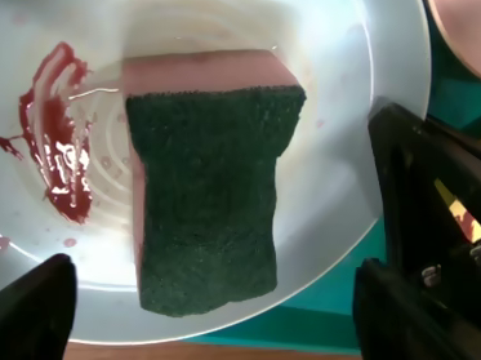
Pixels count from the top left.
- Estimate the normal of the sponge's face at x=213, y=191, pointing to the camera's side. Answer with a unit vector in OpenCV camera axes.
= x=0.29, y=0.55, z=-0.78
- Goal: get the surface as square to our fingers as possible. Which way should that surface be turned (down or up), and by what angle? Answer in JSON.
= {"turn": "up", "degrees": 2}
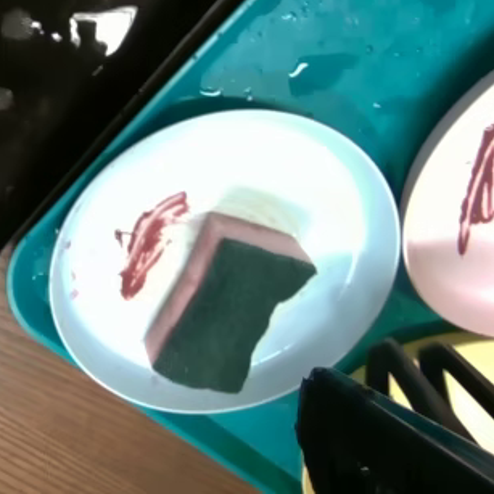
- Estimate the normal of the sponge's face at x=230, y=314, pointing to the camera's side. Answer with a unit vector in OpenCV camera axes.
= x=0.34, y=0.46, z=-0.82
